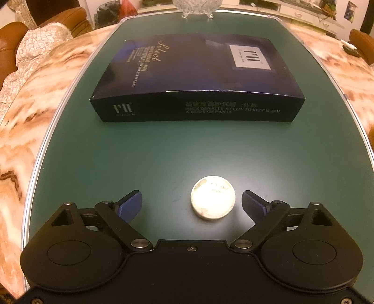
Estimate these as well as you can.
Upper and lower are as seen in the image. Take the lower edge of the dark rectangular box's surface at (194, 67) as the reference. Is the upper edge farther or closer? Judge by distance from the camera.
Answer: Farther.
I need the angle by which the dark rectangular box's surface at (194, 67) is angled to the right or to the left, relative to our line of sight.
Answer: 2 degrees to the left.
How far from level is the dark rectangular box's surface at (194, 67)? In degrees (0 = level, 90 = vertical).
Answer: 0 degrees.
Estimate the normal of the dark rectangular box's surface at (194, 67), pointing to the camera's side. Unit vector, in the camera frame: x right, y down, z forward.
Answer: [-0.06, -0.46, -0.89]
